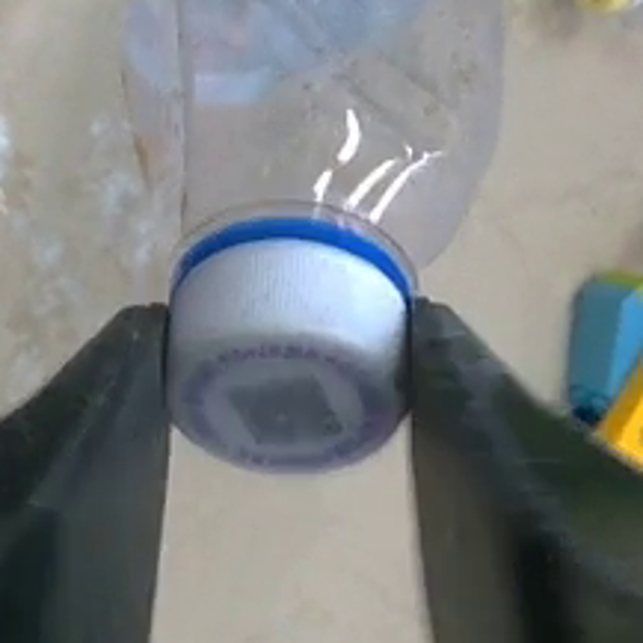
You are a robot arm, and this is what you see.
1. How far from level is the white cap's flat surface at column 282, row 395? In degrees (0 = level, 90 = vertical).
53°.
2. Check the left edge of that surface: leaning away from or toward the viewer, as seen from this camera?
Away.
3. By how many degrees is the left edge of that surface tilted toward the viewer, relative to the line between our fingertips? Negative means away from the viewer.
-5
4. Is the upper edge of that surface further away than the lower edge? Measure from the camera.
No.
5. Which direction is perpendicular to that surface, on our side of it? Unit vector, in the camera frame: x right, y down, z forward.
[-0.08, 0.72, -0.69]
